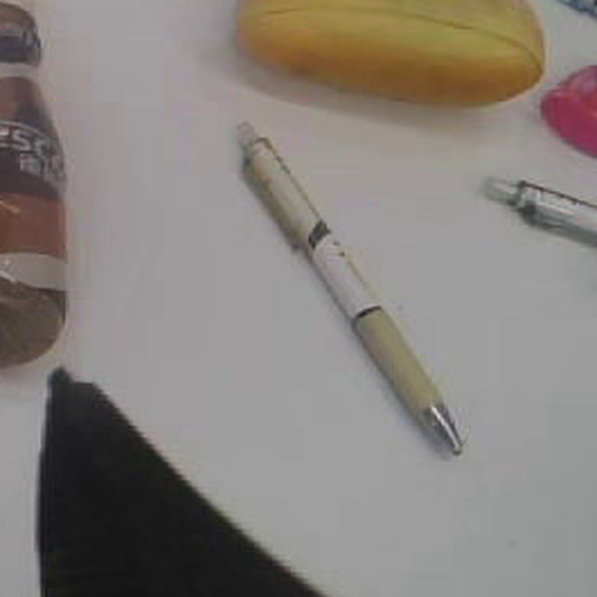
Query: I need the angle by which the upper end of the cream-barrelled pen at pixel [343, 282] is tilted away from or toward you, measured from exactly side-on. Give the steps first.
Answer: Ends: upper [239, 126]; lower [459, 453]
Axis, lower to upper (right, down, forward): x=-0.47, y=-0.80, z=0.37
Result: Away from me by 22 degrees
